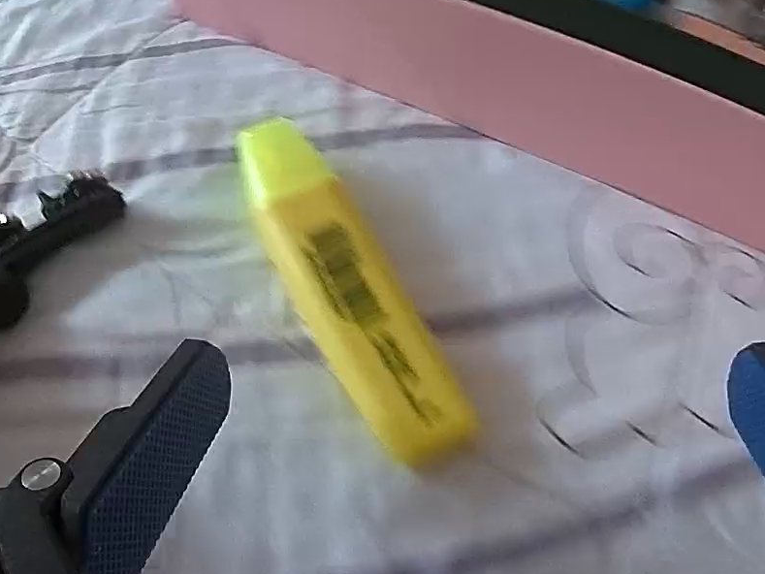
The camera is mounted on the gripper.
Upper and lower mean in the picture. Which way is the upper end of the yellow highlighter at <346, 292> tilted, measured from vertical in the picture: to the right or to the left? left
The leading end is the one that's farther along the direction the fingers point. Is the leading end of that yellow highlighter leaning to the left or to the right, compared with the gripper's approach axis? left
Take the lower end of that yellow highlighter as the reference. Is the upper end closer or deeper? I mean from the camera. deeper
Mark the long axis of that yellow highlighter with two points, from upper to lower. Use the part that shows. <260, 122> and <442, 456>
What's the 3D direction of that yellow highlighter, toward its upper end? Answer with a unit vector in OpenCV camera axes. x=-0.46, y=-0.79, z=0.40
